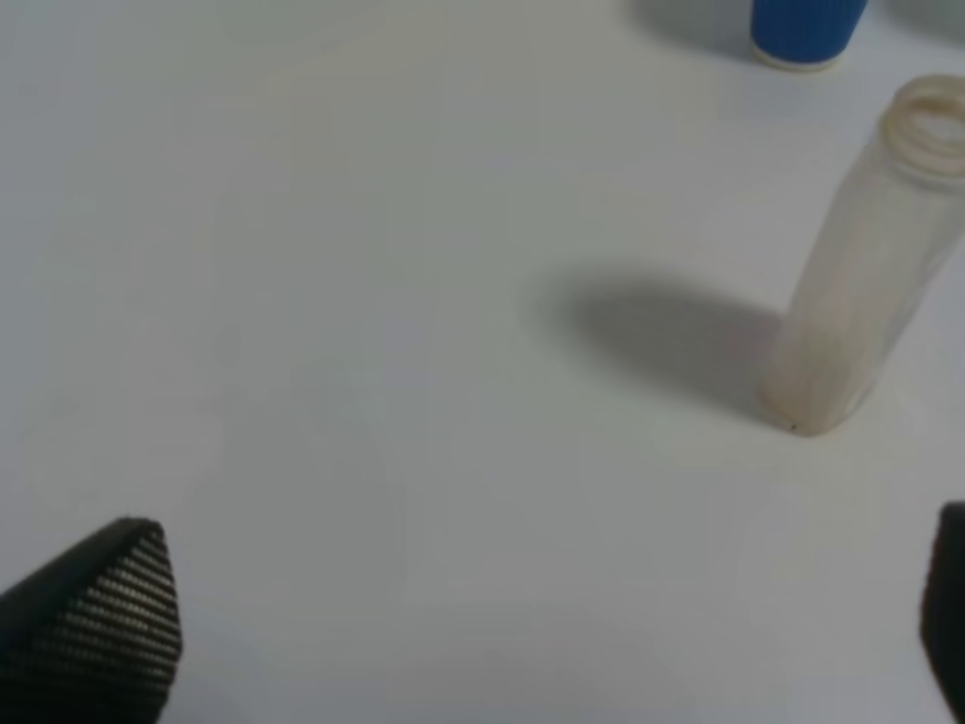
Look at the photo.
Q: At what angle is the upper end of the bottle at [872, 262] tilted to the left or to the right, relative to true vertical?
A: 1 deg right
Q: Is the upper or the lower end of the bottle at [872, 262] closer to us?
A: upper
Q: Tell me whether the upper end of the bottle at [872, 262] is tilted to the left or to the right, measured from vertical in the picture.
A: right
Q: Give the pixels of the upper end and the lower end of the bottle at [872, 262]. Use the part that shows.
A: [955, 76] and [795, 432]
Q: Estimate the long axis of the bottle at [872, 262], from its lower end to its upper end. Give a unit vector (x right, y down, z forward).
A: (-0.04, -0.59, -0.81)
